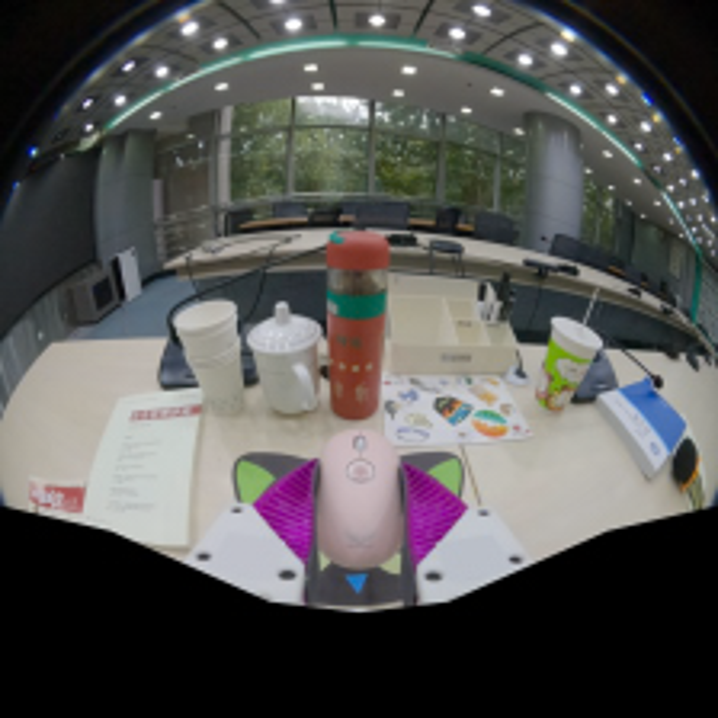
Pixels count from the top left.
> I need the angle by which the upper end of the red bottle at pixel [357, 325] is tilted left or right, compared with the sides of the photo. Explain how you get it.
Ends: upper [359, 232]; lower [354, 418]
Result: right by 2 degrees
